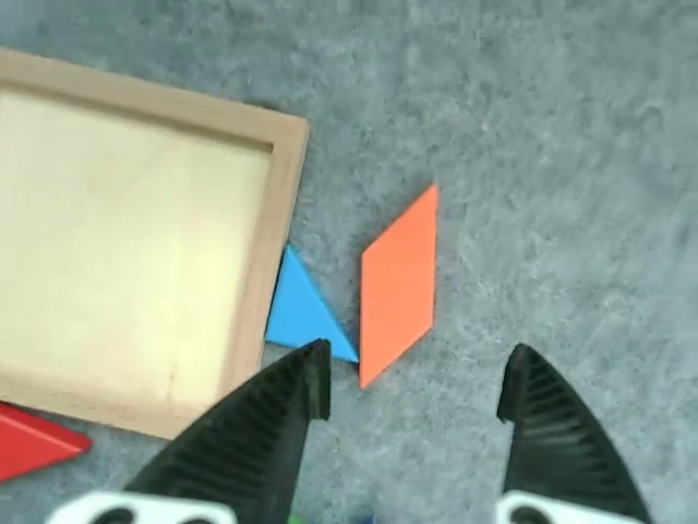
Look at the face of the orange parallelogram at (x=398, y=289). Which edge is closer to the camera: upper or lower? Upper
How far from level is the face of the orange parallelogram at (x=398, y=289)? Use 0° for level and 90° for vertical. 1°
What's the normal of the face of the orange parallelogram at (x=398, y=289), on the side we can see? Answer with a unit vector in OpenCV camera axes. (-0.02, 0.13, -0.99)
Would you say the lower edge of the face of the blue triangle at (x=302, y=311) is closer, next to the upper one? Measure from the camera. Nope
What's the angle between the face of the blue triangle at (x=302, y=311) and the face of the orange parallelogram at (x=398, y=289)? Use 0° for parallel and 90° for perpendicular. 2°
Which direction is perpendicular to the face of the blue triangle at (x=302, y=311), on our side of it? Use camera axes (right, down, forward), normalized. (-0.04, 0.11, -0.99)
